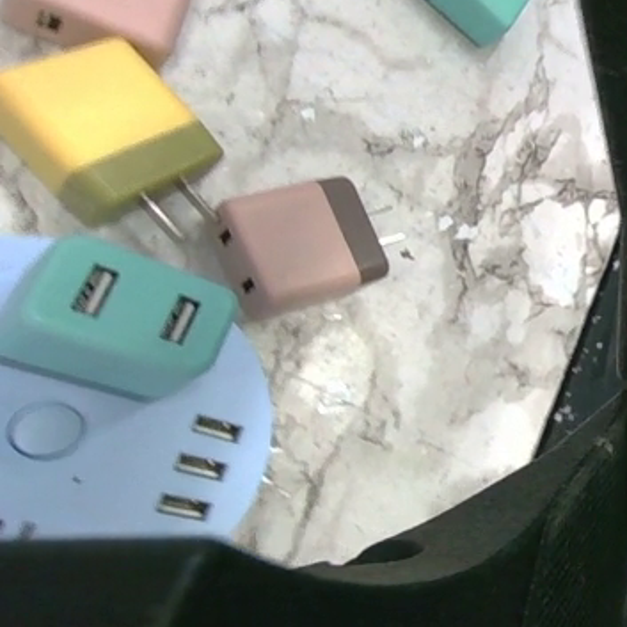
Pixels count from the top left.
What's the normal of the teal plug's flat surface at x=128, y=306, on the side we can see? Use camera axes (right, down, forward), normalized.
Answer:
x=0.35, y=-0.20, z=-0.92
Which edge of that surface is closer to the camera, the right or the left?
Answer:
left
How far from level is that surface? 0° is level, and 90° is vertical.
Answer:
1 degree
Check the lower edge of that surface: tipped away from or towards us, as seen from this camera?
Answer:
towards
